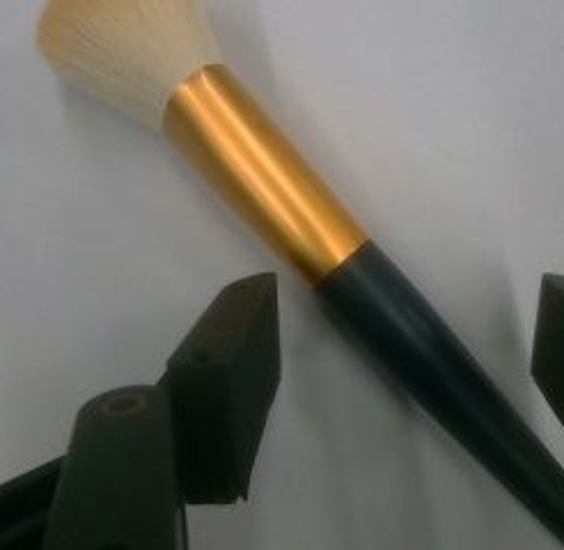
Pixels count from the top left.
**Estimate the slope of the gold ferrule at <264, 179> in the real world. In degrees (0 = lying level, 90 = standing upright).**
2 deg

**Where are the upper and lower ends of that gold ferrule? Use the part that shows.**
<181, 84> and <337, 264>

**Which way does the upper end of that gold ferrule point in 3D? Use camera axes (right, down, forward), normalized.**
[-0.65, -0.76, 0.04]

